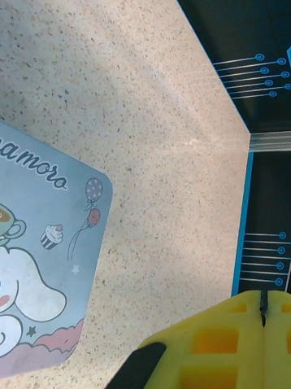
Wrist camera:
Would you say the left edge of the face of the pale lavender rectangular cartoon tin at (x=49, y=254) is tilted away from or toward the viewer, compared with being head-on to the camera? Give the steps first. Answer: Normal (right, down, forward): [0.81, 0.01, -0.59]
Result: Toward.
